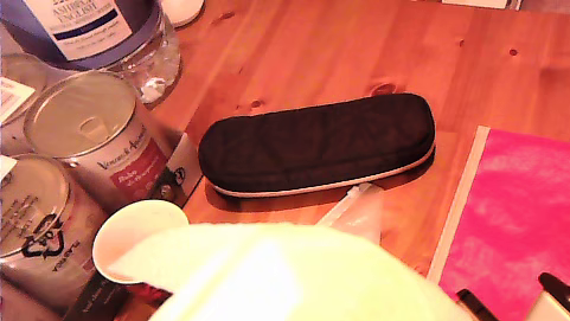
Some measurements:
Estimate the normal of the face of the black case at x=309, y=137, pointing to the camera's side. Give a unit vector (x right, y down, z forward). x=-0.24, y=-0.59, z=-0.77
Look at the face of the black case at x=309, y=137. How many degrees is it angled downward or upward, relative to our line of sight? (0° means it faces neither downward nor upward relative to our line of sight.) 39° up
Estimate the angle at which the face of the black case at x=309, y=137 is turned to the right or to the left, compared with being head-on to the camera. 15° left
